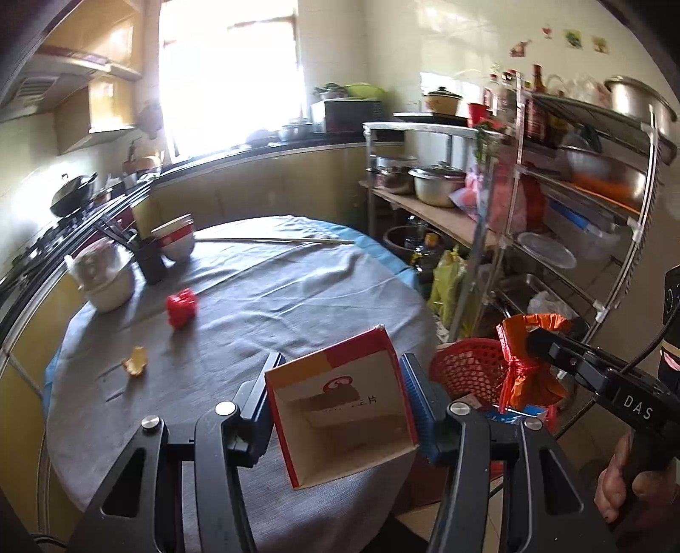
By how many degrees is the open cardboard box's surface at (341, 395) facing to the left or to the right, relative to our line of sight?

right by 1 degree

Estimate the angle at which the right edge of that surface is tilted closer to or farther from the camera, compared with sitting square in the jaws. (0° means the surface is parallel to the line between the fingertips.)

0 degrees

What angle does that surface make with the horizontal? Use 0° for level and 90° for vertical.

58 degrees

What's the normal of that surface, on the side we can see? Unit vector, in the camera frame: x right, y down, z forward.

(0.02, 0.03, -1.00)

